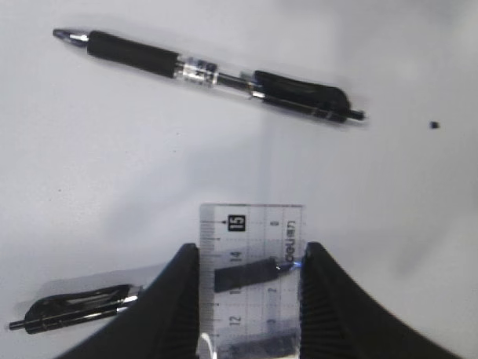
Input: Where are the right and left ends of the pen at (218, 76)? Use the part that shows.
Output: (366, 113) and (52, 33)
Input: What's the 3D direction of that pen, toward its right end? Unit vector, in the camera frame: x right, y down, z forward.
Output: [0.97, 0.21, 0.10]
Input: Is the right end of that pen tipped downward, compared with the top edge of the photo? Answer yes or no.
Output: yes
